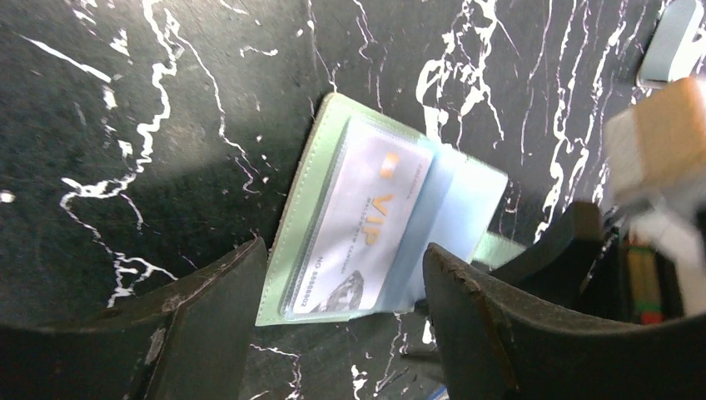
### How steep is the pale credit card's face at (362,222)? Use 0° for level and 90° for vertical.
3 deg

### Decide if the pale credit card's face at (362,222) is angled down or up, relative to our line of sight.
down

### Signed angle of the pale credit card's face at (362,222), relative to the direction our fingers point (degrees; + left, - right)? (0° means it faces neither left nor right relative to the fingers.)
-35

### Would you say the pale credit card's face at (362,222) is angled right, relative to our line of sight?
yes

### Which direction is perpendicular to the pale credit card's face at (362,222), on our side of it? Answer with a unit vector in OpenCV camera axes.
x=0.55, y=0.34, z=-0.76

